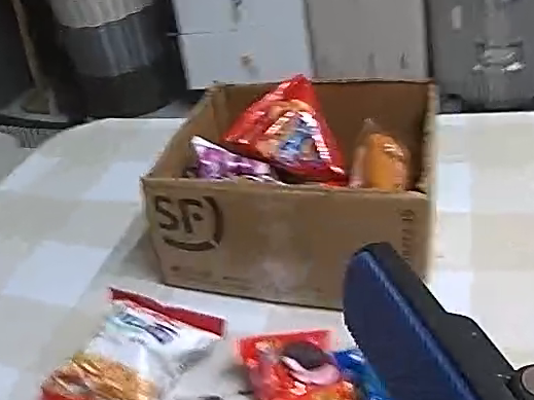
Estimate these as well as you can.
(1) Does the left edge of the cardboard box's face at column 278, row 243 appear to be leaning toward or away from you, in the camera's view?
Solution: Away from me
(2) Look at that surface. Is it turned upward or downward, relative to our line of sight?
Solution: Downward
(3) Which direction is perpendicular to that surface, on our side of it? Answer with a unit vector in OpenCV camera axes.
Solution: x=-0.30, y=0.56, z=-0.77
